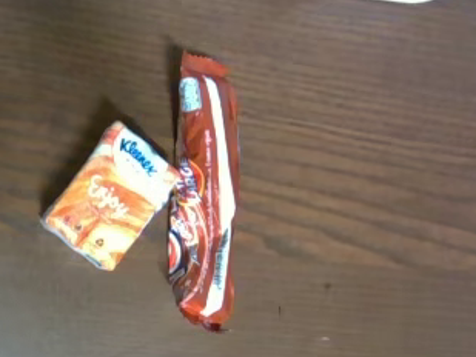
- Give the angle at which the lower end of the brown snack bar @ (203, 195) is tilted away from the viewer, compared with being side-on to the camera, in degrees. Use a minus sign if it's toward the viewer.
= -7
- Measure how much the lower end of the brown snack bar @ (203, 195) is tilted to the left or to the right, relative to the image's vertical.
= to the left by 2 deg
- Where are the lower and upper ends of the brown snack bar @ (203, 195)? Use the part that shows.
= (198, 329) and (208, 50)
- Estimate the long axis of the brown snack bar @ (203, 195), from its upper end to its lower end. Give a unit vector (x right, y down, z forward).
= x=-0.01, y=0.99, z=-0.14
